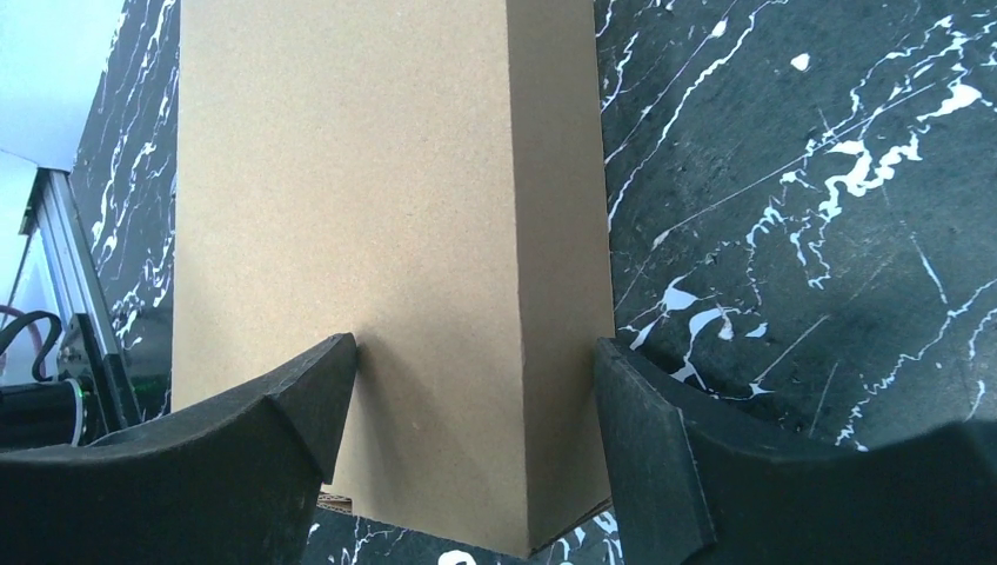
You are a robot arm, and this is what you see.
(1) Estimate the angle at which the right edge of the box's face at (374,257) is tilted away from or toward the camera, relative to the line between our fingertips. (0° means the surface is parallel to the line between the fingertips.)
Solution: Toward the camera by 35°
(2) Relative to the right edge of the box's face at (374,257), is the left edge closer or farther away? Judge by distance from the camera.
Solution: Farther away
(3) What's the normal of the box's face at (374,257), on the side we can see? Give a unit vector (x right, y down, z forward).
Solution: (-0.56, -0.05, -0.82)
